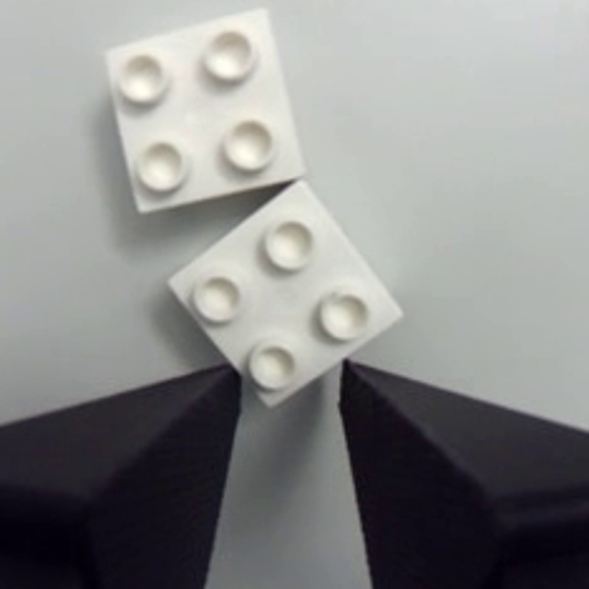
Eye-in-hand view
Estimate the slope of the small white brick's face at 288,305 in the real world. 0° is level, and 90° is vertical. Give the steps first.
Normal (right, down, forward): (-0.04, 0.23, -0.97)
Up: (-0.04, 0.24, -0.97)
Result: 0°
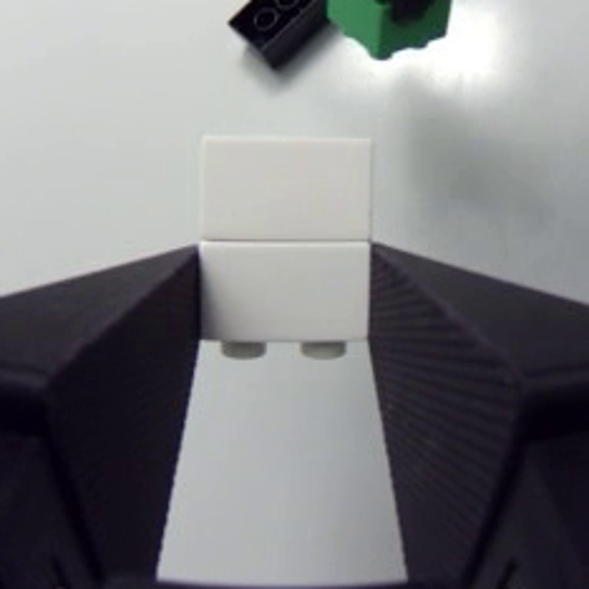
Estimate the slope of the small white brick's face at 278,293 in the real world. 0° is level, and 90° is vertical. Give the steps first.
Normal (right, down, forward): (-0.01, 0.21, -0.98)
Up: (-0.32, -0.12, -0.94)
Result: 26°
